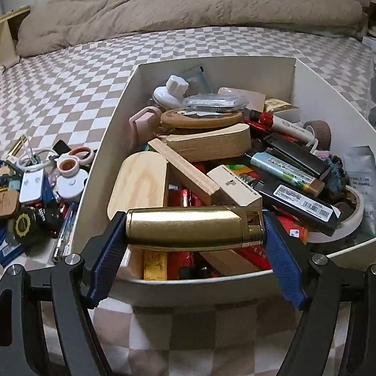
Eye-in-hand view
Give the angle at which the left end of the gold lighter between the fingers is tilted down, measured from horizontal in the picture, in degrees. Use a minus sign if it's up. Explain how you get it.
Ends: left (125, 229); right (264, 225)
Result: 1
